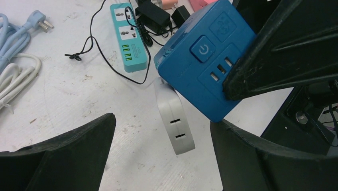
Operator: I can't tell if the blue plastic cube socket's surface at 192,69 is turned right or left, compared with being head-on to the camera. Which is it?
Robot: right
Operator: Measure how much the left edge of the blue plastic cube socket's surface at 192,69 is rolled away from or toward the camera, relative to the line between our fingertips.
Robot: 7° toward
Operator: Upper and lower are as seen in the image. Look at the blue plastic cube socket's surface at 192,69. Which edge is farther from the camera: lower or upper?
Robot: lower
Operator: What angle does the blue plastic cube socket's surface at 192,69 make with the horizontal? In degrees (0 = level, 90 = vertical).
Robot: 36°
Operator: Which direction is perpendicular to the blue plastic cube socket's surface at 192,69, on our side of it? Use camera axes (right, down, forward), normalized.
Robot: x=0.11, y=0.30, z=-0.95
